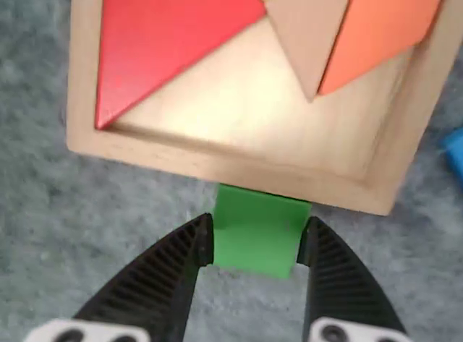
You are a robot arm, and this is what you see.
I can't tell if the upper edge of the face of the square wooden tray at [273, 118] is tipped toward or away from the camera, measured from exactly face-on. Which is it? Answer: Toward
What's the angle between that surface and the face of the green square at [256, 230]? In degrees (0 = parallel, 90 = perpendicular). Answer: 3°
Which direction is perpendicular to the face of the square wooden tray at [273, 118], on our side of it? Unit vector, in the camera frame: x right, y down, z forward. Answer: [-0.04, 0.32, -0.95]
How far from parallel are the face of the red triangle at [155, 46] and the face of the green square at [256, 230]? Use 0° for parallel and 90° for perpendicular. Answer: 3°
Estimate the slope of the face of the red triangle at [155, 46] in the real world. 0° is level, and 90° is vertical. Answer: 1°
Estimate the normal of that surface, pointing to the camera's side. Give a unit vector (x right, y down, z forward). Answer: [-0.04, 0.33, -0.94]
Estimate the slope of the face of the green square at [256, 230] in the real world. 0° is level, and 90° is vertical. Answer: 3°
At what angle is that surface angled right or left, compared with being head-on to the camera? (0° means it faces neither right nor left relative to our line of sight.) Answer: 1° left
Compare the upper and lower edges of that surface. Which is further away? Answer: Lower
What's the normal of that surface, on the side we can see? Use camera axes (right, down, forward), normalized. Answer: [-0.08, 0.35, -0.93]
